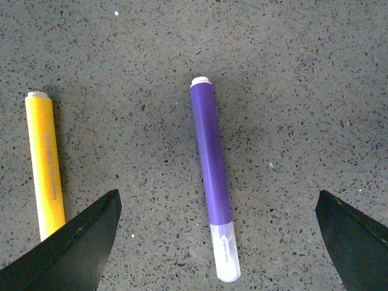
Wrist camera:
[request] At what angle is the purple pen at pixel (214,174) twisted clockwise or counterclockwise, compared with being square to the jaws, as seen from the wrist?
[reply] CCW by 12 deg
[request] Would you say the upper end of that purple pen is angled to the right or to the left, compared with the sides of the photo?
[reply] left
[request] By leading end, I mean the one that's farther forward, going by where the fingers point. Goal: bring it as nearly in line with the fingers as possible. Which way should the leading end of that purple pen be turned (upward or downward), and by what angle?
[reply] turn it down by 56 deg
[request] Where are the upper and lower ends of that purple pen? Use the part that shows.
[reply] (199,77) and (230,281)
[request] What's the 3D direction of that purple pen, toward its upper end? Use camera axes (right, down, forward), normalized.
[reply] [-0.15, -0.99, 0.09]
